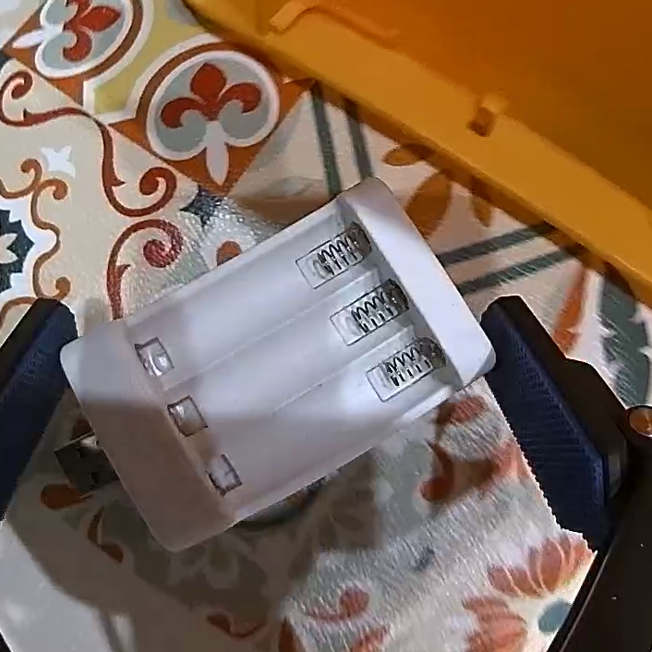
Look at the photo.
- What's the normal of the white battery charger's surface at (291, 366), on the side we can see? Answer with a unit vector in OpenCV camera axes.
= x=0.07, y=-0.15, z=-0.99
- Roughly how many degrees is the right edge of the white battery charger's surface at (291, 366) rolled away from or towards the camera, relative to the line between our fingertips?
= Towards the camera by 1°
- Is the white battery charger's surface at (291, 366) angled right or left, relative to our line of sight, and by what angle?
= 0°
